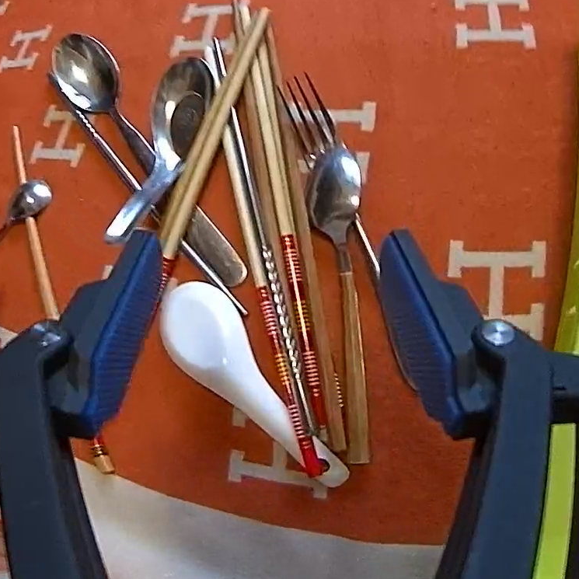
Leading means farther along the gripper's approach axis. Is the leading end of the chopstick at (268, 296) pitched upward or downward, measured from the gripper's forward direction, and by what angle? Up by 38°
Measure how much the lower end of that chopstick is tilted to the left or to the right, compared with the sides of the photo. Right by 13°
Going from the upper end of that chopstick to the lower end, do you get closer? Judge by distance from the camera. Yep
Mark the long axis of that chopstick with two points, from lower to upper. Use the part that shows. (314, 478) and (226, 111)
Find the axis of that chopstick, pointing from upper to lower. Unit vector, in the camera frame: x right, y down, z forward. x=0.24, y=0.94, z=-0.26
